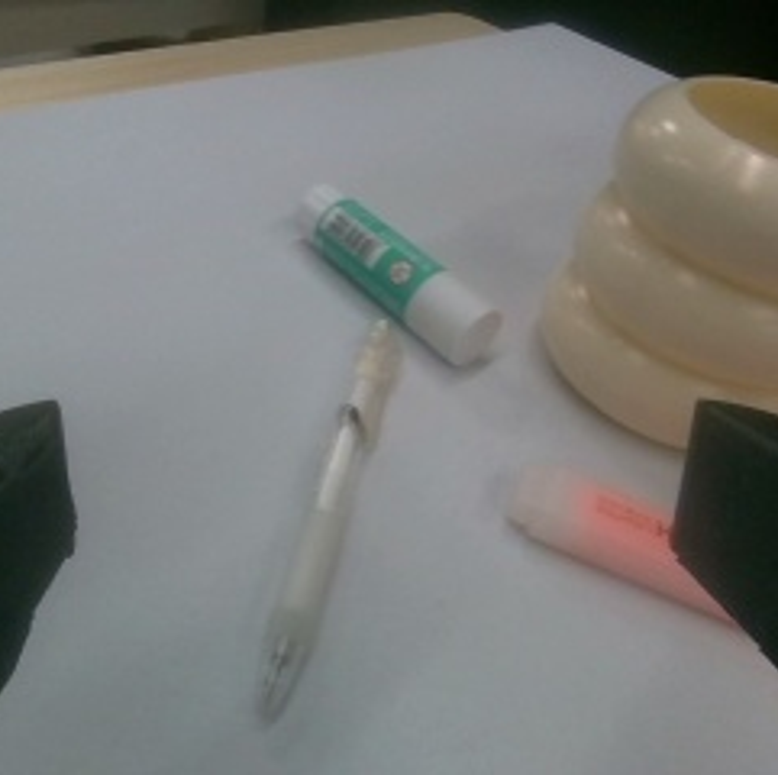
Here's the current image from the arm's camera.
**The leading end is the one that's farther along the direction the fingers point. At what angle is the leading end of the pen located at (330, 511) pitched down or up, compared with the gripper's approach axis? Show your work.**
Ends: upper (392, 323); lower (263, 716)
Axis, lower to upper (right, down, forward): (0.21, -0.69, 0.69)
Fingers: (-0.12, -0.30, 0.95)
Result: 29 degrees up

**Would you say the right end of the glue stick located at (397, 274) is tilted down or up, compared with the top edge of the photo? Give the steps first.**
Ends: right (488, 350); left (304, 198)
Result: down

